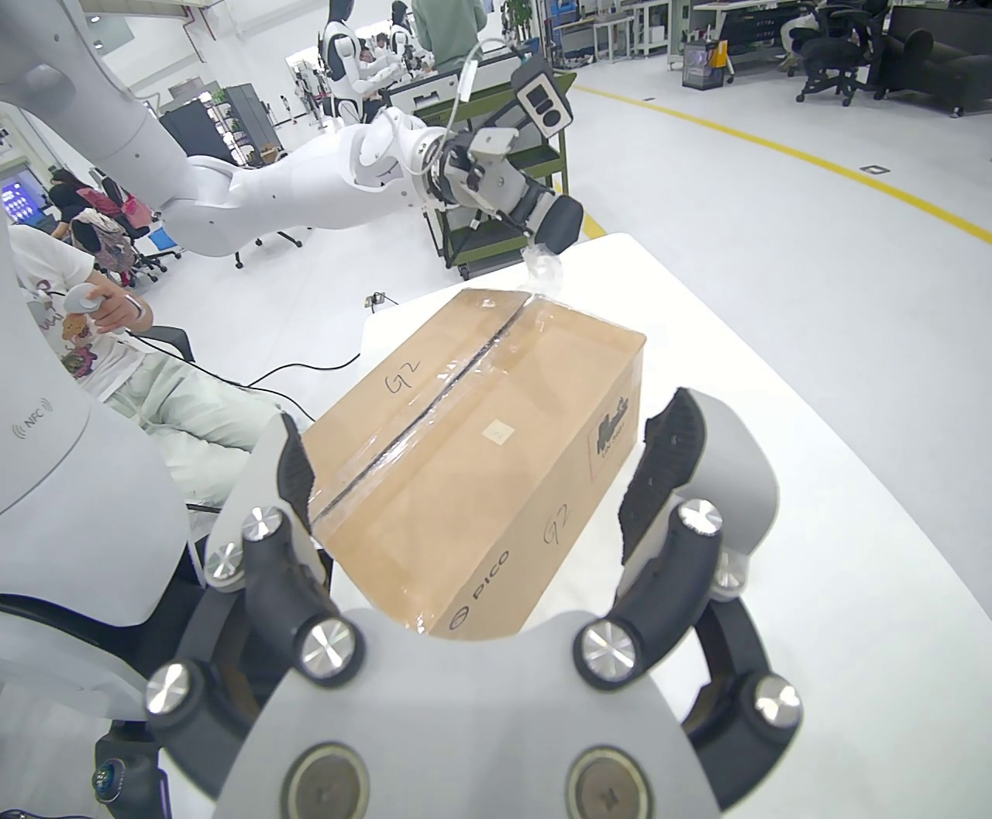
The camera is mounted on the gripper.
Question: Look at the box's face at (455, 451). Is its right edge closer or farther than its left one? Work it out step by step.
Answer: Normal (right, down, forward): (-0.20, -0.63, -0.75)
Result: closer

